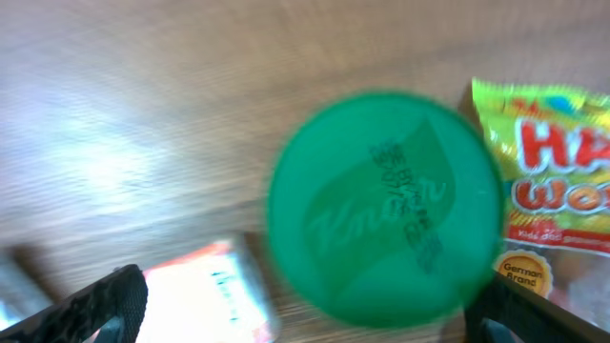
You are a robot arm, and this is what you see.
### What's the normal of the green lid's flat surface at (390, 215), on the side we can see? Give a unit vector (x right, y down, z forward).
[-0.07, -0.09, -0.99]

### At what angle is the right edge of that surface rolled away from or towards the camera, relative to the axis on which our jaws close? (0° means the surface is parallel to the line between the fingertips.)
4 degrees towards.

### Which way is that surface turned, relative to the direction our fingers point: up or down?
Up.

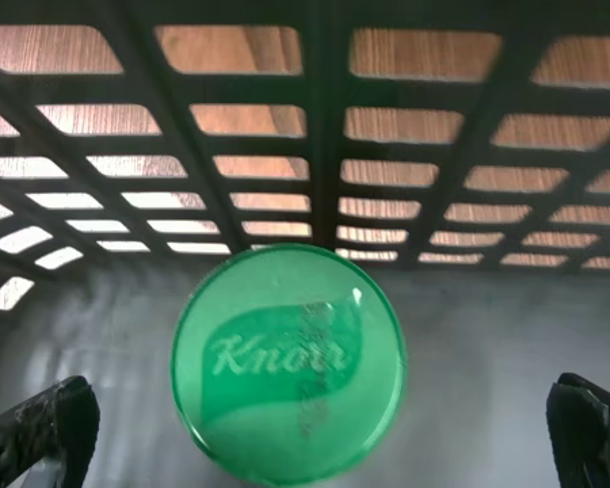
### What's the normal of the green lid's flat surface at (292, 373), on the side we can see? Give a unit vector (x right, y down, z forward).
[-0.09, -0.26, -0.96]

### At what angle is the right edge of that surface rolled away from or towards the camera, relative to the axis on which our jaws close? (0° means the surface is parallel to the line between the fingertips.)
3 degrees towards.

